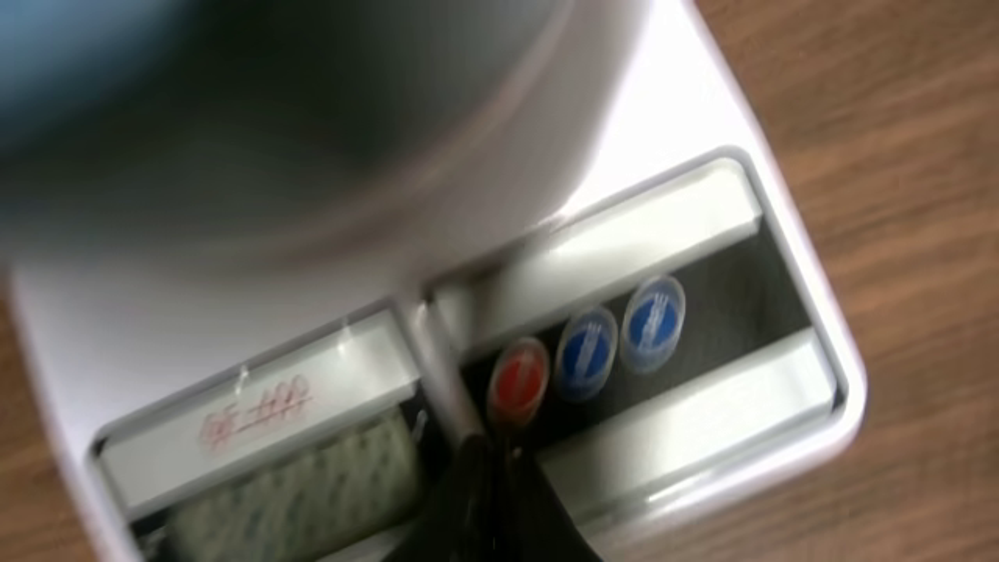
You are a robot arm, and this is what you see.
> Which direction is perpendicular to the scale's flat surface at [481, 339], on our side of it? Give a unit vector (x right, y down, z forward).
(-0.03, -0.01, -1.00)
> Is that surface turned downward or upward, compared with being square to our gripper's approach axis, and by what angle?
26 degrees up
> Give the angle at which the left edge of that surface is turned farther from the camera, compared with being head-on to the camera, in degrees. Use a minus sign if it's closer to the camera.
4
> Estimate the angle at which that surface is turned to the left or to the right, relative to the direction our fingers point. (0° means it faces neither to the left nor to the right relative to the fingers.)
2 degrees left
